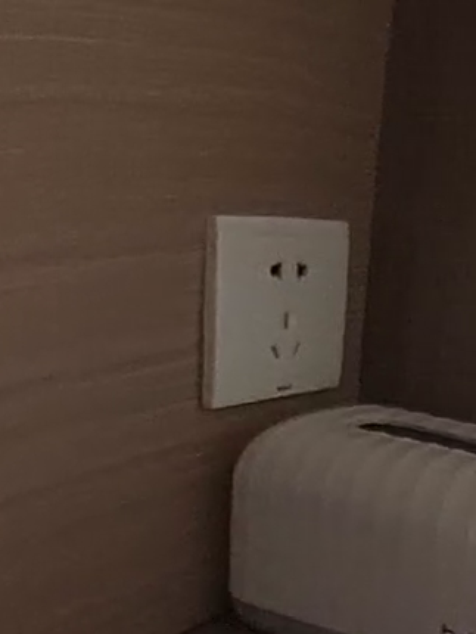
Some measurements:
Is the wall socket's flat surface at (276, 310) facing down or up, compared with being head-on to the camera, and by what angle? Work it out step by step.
Normal (right, down, forward): (0.73, 0.04, -0.68)
Result: 4° down
